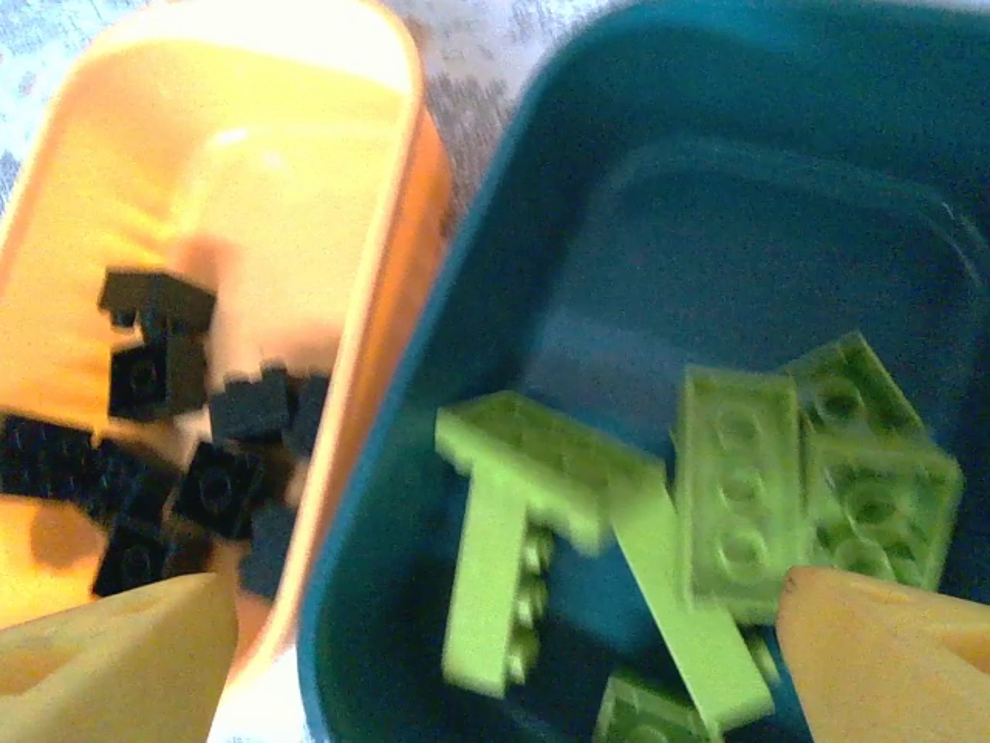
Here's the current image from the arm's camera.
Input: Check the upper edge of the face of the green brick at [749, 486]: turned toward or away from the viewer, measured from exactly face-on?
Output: Away
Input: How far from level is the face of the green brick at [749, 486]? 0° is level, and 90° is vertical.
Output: 8 degrees
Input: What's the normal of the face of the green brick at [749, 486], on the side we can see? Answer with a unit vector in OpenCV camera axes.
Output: x=-0.18, y=-0.34, z=-0.92
